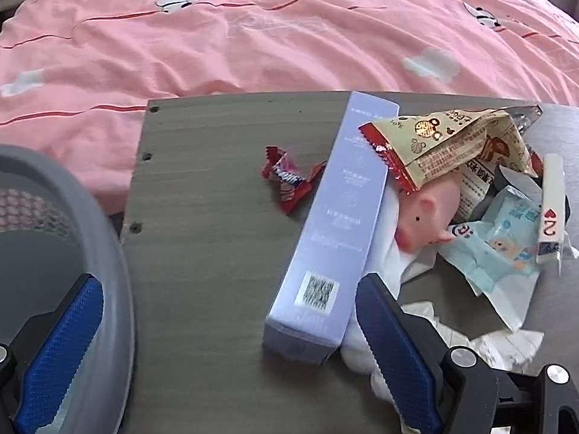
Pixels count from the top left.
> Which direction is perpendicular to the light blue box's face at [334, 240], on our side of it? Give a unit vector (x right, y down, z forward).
x=0.11, y=-0.52, z=-0.85
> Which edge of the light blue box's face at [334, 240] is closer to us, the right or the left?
Left.
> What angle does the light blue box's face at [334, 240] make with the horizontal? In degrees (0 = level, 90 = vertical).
1 degree.
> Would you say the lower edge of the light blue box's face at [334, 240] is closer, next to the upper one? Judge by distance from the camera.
Yes.
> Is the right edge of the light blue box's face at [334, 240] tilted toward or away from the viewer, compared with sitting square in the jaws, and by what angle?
3 degrees toward.
